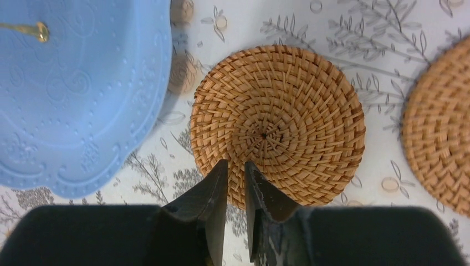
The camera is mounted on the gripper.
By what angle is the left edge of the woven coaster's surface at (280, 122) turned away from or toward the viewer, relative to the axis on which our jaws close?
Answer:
away by 19 degrees
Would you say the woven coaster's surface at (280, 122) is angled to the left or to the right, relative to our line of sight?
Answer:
left
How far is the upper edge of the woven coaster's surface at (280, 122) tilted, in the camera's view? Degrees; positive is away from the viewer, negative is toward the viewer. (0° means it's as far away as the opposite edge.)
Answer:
-8
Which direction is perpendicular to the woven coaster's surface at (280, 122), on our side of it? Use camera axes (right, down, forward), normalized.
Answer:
(-0.34, 0.18, -0.92)
